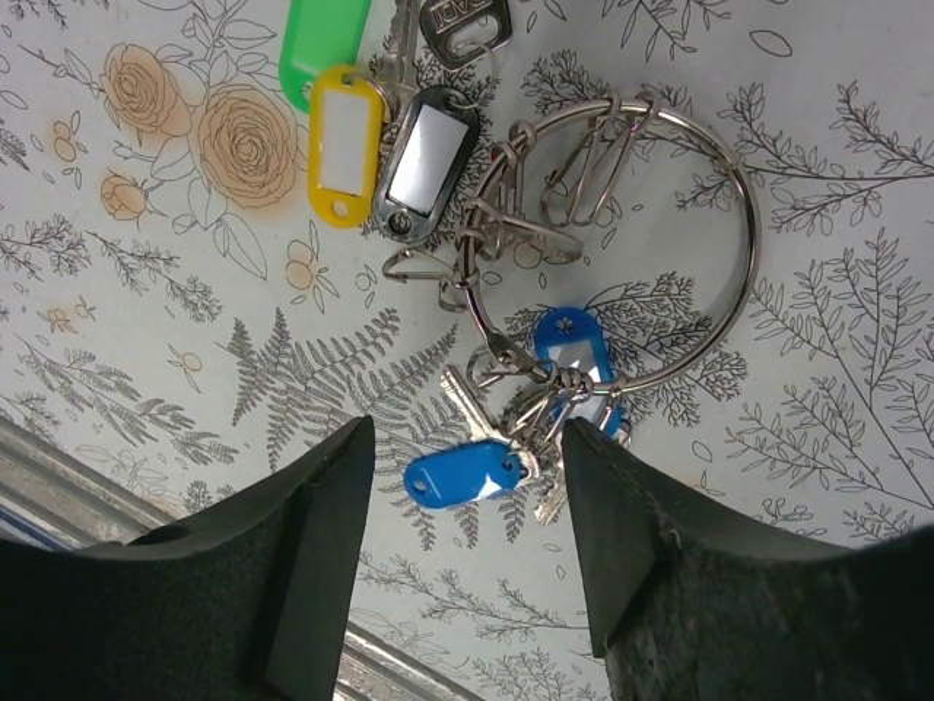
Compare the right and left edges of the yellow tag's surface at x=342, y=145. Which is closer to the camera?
the right edge
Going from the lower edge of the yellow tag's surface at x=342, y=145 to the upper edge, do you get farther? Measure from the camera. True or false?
false
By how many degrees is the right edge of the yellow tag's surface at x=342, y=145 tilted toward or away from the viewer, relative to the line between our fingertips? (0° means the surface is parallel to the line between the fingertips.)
toward the viewer by 12 degrees
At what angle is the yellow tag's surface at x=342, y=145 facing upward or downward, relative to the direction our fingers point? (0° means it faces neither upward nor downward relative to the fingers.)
upward by 18 degrees
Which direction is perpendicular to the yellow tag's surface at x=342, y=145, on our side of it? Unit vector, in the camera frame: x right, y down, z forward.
(-0.22, 0.51, -0.83)
